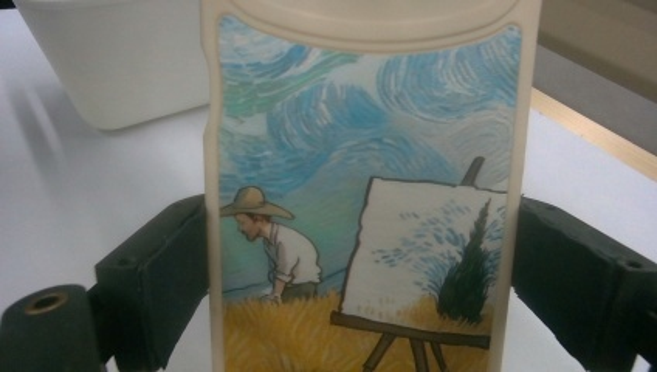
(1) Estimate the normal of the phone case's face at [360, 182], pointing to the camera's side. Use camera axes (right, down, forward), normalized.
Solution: [-0.01, 0.15, -0.99]
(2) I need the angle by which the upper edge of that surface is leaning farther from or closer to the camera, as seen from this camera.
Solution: Closer by 8°.
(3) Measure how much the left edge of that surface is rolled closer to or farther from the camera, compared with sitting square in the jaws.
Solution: Farther by 1°.
